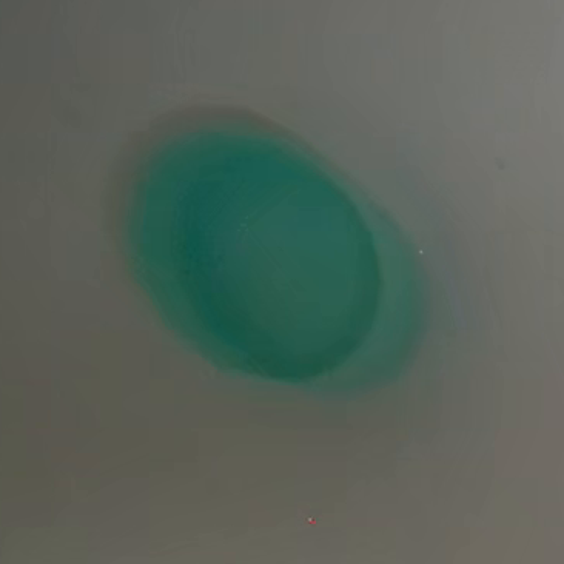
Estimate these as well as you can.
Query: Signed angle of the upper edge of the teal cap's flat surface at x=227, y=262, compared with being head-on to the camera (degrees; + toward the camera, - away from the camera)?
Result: -7
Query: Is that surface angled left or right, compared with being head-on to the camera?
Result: Left.
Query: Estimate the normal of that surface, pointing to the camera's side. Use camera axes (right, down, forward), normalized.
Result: [-0.53, -0.10, -0.84]
